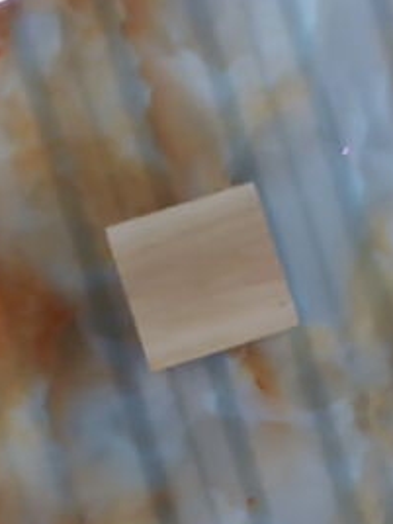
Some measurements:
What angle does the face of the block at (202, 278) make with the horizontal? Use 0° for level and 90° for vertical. 1°
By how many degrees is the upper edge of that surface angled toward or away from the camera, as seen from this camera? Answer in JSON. {"direction": "away", "degrees": 6}
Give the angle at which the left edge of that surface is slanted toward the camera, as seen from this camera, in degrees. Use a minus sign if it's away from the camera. 0
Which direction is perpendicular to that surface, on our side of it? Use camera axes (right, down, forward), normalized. [-0.01, -0.12, -0.99]
